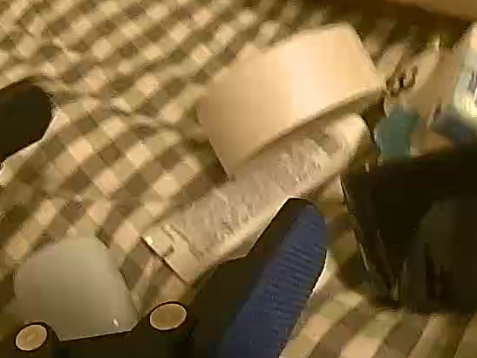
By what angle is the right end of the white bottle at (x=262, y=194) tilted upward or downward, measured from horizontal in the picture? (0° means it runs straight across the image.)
36° up
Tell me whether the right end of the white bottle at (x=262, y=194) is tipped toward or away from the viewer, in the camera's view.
away
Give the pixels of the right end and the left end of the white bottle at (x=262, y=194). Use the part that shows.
(x=363, y=122) and (x=162, y=266)
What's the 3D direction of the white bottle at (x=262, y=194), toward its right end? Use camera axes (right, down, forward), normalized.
(0.77, -0.51, 0.38)
